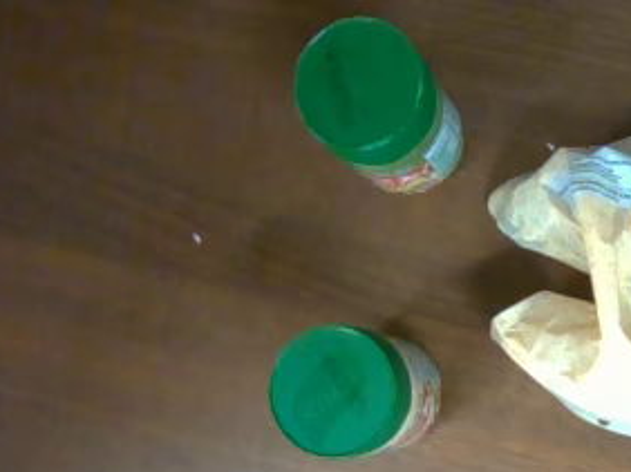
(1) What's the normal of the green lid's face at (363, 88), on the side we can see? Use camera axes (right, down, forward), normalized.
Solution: [-0.43, -0.19, -0.88]
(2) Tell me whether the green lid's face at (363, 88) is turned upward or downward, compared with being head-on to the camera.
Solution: Up.
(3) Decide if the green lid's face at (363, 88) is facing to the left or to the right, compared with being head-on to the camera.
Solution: Left.
